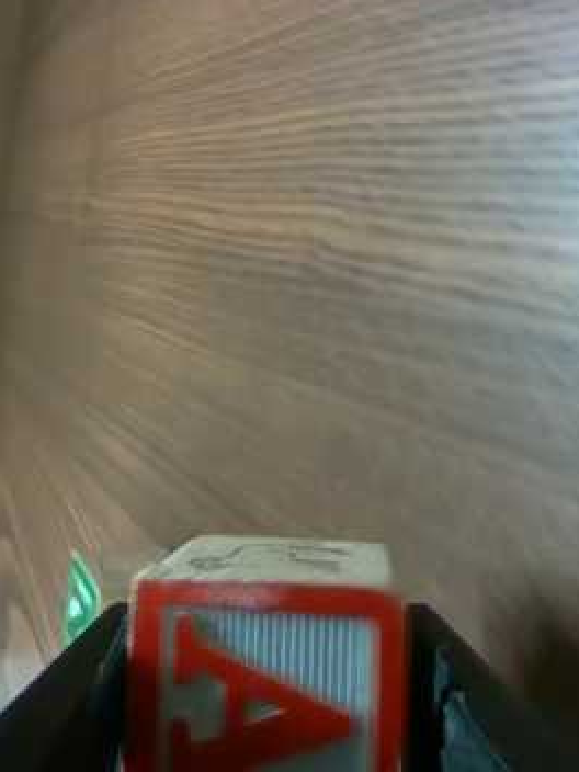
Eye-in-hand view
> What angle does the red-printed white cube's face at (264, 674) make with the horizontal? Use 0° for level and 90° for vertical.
53 degrees
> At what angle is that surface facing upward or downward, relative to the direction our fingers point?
upward by 28 degrees
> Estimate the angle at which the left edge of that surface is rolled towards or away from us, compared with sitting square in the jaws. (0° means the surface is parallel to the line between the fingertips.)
away from us by 5 degrees
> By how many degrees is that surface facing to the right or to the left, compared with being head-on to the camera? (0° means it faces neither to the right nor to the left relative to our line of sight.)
to the left by 7 degrees
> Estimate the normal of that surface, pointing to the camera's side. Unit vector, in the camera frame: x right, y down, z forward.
[-0.07, -0.05, -1.00]
